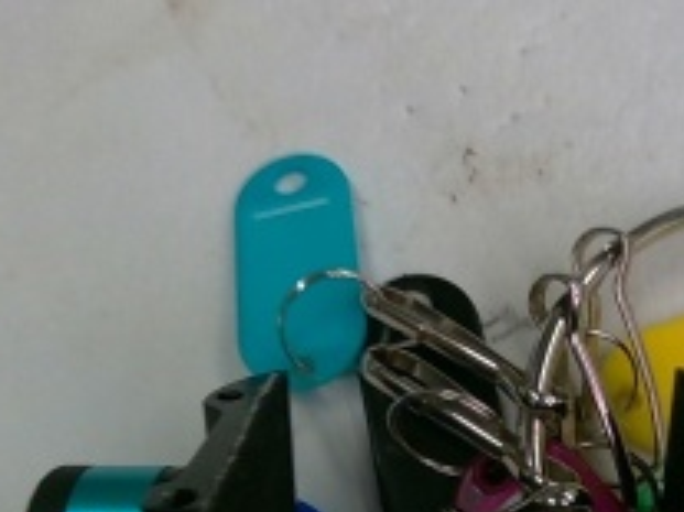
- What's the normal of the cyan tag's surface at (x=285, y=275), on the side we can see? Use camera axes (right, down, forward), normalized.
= [-0.20, -0.51, -0.83]
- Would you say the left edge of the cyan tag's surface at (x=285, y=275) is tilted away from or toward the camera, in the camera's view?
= Away from the camera.
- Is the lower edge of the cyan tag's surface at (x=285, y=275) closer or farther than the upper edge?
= Closer.
